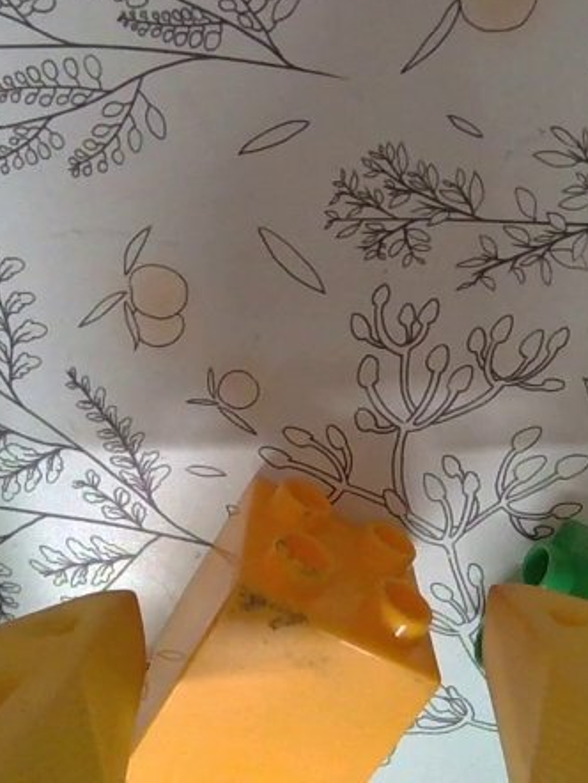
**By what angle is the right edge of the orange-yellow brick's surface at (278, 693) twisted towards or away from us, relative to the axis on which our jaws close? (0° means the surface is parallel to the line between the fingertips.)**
1 degree towards

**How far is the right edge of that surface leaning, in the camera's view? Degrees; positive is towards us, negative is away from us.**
3

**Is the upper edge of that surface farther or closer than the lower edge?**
Closer

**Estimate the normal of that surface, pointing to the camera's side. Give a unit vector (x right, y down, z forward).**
(-0.03, 0.41, -0.91)

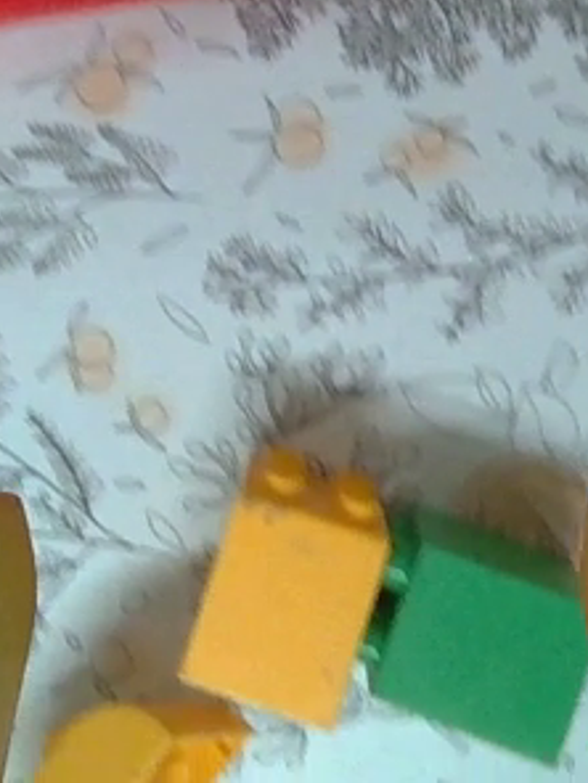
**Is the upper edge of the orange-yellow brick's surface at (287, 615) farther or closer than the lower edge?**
Closer

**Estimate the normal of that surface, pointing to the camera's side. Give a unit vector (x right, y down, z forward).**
(-0.02, 0.16, -0.99)

